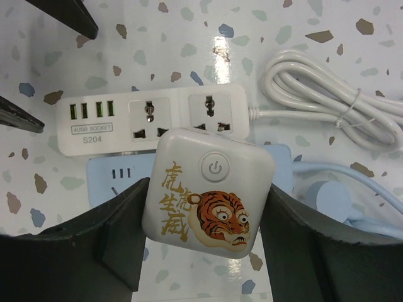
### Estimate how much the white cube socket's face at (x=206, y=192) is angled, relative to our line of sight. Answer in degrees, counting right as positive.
-1

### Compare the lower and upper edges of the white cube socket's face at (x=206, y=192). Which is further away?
The lower edge

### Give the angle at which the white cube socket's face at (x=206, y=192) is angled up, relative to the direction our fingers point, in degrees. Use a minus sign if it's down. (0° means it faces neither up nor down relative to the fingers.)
43

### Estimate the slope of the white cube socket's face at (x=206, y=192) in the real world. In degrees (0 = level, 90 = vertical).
8°

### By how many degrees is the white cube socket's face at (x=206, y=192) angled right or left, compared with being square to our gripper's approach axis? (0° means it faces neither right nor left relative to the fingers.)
1° left

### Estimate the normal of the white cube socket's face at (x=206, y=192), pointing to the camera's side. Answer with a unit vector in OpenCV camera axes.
x=-0.04, y=0.11, z=-0.99

